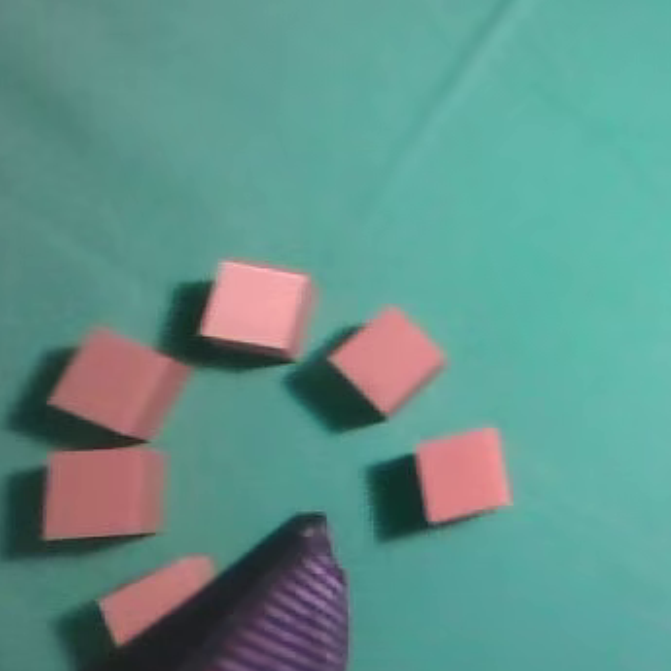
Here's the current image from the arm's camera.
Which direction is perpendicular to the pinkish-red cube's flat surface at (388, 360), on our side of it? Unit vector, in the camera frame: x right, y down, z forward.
(-0.09, -0.18, -0.98)
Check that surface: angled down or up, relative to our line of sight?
up
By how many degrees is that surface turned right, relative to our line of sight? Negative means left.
-2
